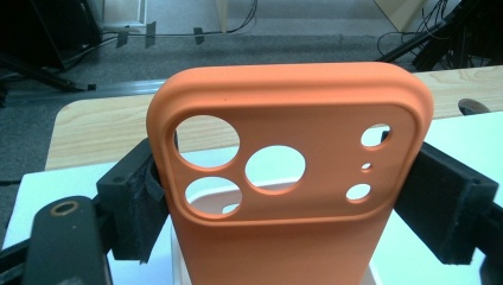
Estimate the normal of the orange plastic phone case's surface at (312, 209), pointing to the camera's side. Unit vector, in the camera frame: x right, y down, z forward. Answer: (0.05, 0.50, -0.87)
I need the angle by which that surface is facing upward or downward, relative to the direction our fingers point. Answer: Down by 12°.
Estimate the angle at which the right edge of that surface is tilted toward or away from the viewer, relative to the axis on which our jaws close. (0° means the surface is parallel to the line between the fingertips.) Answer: Away by 3°.
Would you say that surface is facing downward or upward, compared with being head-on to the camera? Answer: Down.
